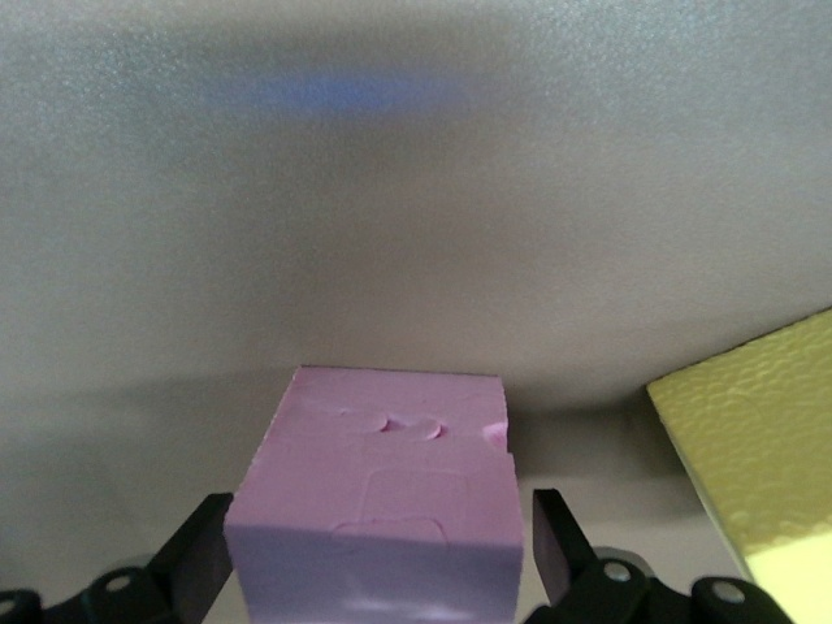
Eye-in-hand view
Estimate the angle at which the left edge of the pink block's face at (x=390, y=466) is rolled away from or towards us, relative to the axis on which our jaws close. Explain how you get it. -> Normal (right, down, forward): x=0.01, y=-0.88, z=-0.47
Line between the fingertips: x=1.00, y=-0.01, z=0.00
Result: 1 degree towards us
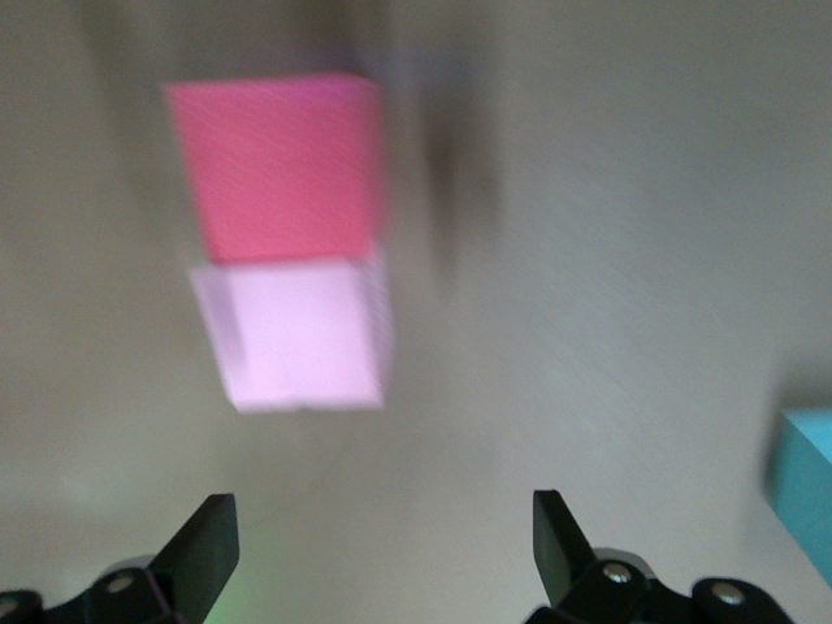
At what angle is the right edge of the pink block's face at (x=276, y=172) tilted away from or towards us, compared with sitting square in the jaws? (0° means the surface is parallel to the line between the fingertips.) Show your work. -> Normal (right, down, forward): x=-0.02, y=0.38, z=-0.92
Line between the fingertips: x=1.00, y=-0.01, z=0.00
Result: 2 degrees towards us
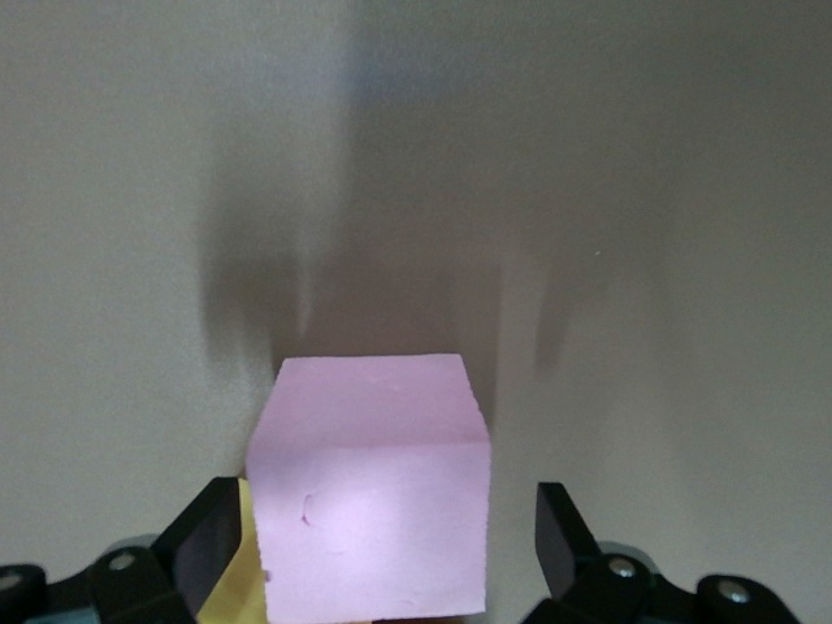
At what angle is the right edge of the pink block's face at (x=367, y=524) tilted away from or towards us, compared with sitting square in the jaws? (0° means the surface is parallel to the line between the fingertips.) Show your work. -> Normal (right, down, forward): x=0.08, y=0.29, z=-0.95
Line between the fingertips: x=1.00, y=-0.02, z=-0.01
Result: 5 degrees away from us
